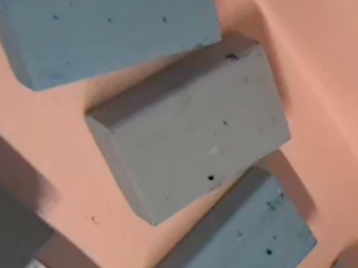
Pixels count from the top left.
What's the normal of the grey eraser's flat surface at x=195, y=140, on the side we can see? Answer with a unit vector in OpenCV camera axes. x=0.50, y=0.27, z=-0.82
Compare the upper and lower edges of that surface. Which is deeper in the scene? Lower
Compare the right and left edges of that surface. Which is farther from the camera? Right
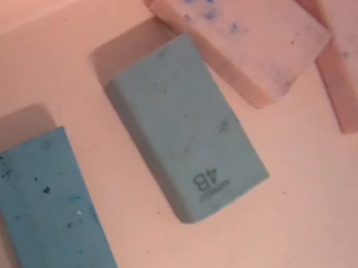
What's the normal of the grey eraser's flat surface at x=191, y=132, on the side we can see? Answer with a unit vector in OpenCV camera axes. x=0.47, y=-0.16, z=-0.87
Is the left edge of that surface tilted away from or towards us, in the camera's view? Towards
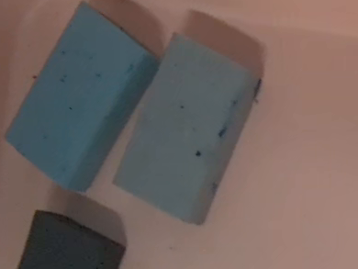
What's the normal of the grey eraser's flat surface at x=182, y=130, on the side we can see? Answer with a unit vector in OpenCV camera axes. x=-0.49, y=-0.20, z=-0.85
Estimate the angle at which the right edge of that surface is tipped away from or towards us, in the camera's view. 30° towards
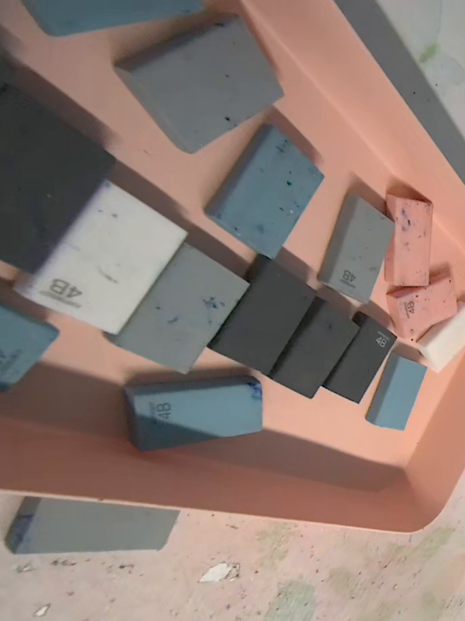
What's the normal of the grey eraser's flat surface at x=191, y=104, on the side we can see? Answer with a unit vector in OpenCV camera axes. x=0.43, y=0.28, z=-0.86
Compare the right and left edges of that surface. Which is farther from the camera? Right
